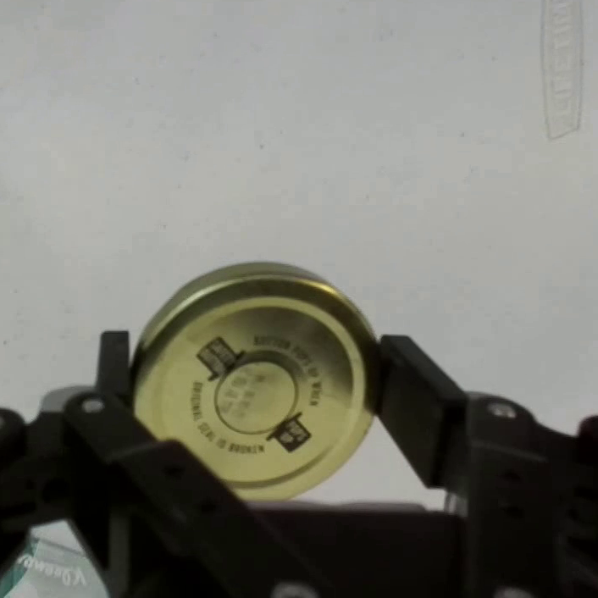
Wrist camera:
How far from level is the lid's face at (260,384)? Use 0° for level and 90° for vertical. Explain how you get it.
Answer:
Normal (right, down, forward): x=0.29, y=0.31, z=-0.90
Up: x=0.29, y=0.33, z=-0.90
Result: 1°
